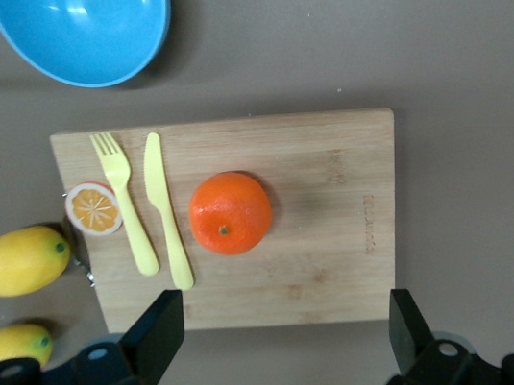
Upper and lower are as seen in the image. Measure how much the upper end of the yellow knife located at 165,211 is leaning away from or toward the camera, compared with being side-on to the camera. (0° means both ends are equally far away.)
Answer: toward the camera by 20°
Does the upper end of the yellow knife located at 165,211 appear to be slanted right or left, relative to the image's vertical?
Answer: left
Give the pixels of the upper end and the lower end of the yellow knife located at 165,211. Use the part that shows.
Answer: 145,134 and 186,290
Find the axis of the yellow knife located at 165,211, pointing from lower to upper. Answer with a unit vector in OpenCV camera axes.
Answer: (-0.18, -0.92, -0.34)
